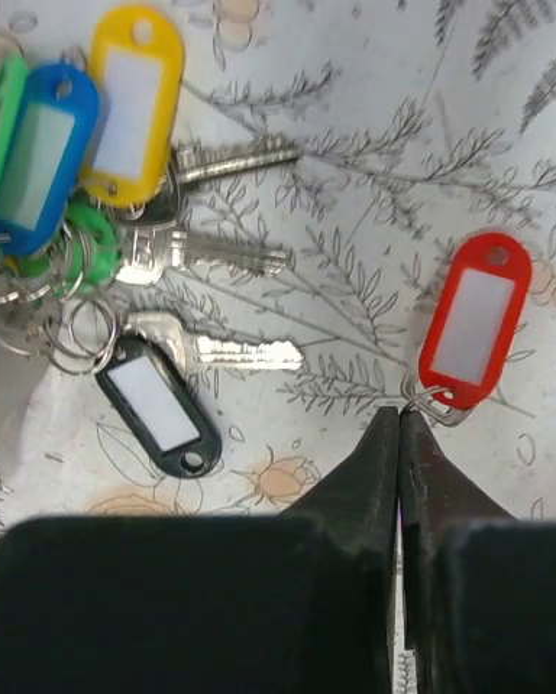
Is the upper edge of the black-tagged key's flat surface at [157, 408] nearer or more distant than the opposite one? nearer
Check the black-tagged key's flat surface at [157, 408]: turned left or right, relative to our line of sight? left
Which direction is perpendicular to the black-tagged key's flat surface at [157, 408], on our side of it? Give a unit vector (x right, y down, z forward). [-0.20, 0.34, -0.92]
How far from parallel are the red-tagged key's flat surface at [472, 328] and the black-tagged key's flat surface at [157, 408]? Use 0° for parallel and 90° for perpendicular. 7°
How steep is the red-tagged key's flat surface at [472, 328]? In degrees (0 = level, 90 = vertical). 6°
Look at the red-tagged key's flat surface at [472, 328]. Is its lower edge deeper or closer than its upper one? deeper
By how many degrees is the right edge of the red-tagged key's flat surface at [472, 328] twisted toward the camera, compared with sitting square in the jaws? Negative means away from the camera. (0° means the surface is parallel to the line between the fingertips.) 2
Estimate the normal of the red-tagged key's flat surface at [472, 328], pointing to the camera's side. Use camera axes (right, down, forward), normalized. [-0.26, 0.23, -0.94]
